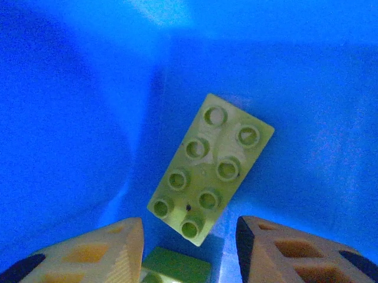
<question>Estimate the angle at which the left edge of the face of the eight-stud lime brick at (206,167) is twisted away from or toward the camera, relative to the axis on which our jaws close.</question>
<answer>away by 19°</answer>
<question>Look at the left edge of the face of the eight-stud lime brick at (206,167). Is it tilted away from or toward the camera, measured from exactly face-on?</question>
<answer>away</answer>
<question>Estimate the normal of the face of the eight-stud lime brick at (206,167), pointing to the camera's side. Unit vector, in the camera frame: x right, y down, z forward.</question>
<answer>(-0.33, 0.07, -0.94)</answer>
